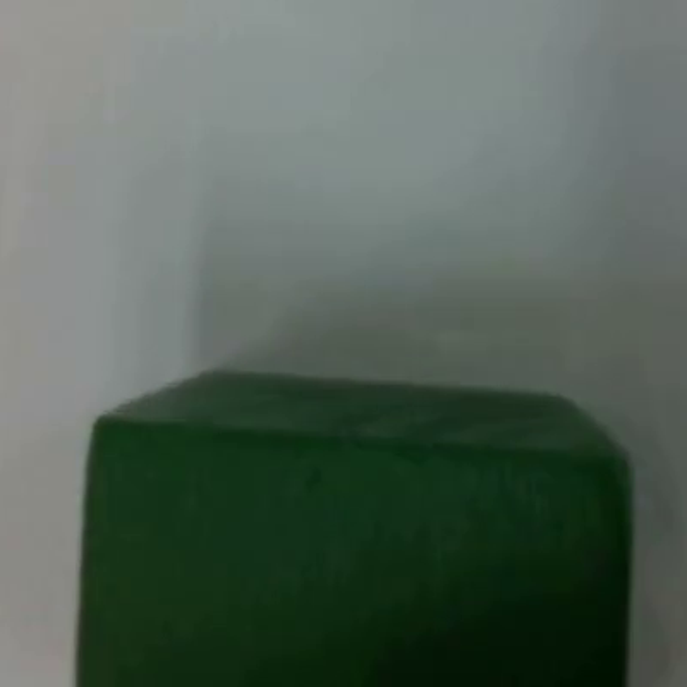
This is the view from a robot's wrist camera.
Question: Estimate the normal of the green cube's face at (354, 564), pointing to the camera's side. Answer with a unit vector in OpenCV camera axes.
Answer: [-0.12, -0.04, -0.99]

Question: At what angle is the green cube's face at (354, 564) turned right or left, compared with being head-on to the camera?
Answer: 7° left.

